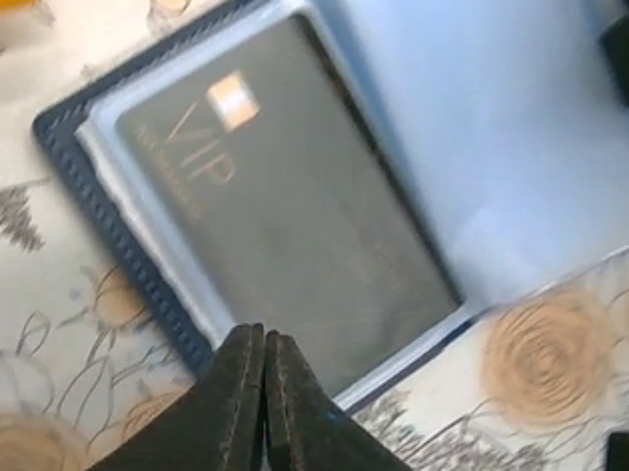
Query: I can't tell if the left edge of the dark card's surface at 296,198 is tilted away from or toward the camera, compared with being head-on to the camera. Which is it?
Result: toward
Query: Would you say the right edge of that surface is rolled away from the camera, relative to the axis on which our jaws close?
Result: yes
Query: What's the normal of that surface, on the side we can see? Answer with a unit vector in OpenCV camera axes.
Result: x=0.24, y=0.07, z=-0.97
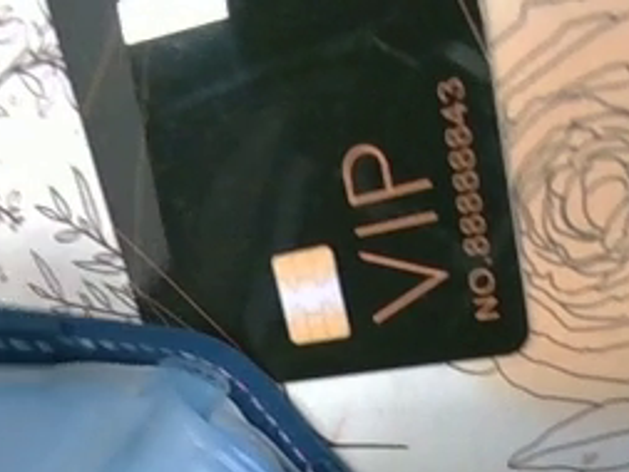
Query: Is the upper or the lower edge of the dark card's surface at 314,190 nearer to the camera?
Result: upper
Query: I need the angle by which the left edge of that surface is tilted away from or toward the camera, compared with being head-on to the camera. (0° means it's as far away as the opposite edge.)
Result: away by 28 deg
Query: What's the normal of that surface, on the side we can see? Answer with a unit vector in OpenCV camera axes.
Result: x=-0.47, y=0.18, z=-0.86
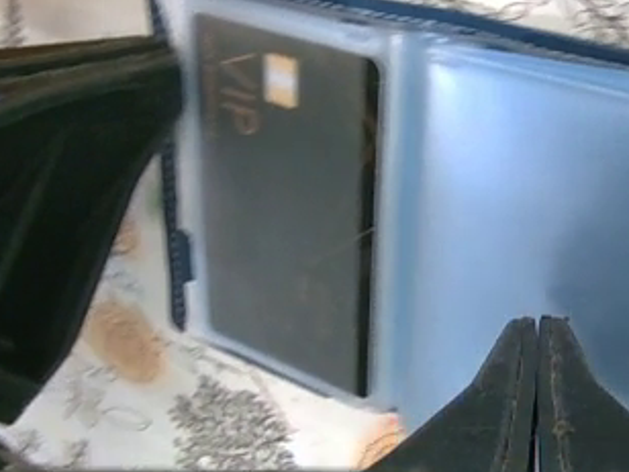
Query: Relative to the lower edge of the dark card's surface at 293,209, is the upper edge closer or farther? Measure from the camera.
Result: closer
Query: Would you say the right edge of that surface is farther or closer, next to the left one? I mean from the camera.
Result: closer
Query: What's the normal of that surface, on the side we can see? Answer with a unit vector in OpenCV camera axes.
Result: x=-0.66, y=0.34, z=-0.68
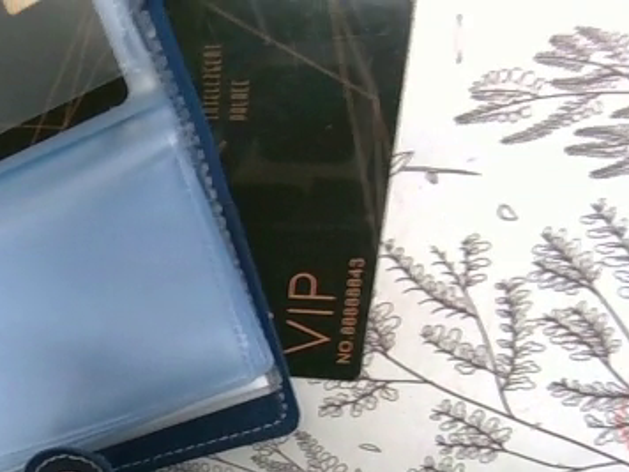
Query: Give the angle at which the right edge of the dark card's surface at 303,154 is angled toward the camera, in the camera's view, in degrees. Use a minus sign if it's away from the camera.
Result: -2
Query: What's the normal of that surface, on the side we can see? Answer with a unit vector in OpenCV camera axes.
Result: x=0.05, y=0.15, z=-0.99
